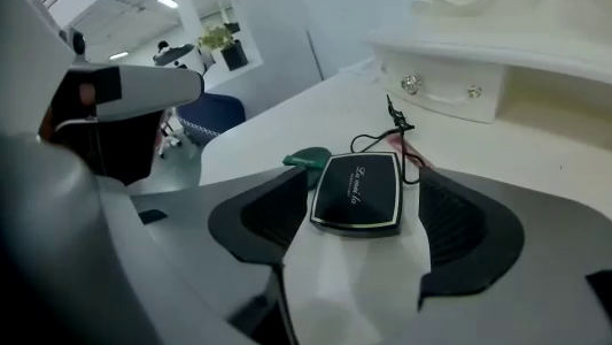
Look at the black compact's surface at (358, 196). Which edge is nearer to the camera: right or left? the right edge
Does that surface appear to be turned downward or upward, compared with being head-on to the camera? upward
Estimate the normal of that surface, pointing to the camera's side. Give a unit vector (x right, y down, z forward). x=-0.40, y=-0.56, z=-0.73
